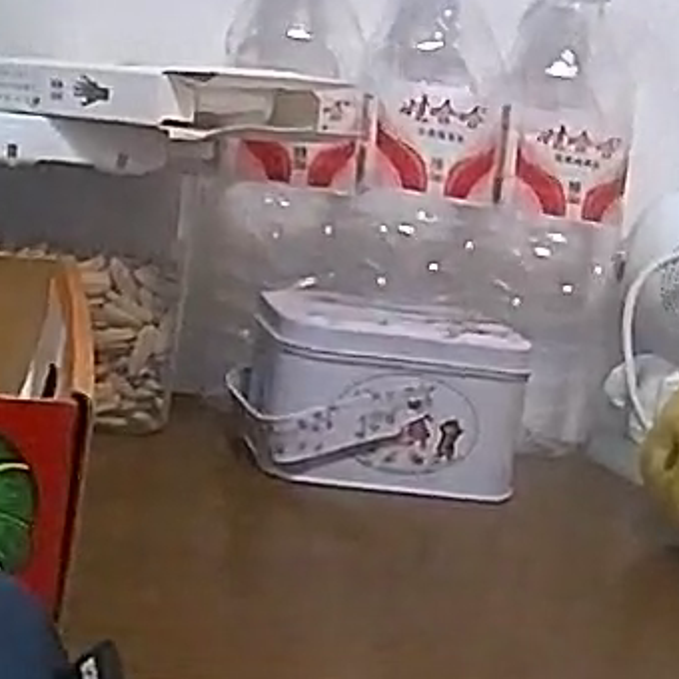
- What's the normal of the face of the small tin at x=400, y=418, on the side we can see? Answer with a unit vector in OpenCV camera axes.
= (0.26, 0.13, -0.96)
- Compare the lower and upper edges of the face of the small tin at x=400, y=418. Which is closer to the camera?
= Upper
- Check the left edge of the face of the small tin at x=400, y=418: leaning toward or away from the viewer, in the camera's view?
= Toward
